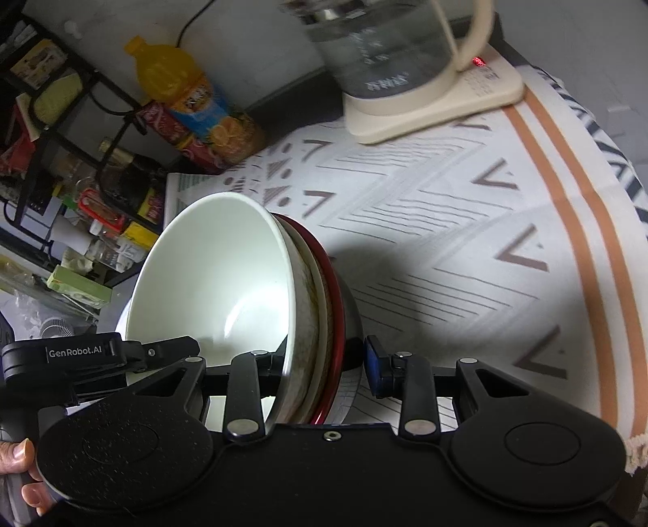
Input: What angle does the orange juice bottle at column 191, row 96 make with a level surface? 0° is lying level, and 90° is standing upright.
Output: 84°
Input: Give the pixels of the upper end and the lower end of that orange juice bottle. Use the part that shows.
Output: column 132, row 37 and column 251, row 158
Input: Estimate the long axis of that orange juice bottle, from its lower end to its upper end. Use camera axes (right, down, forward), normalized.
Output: x=-0.50, y=-0.47, z=-0.72
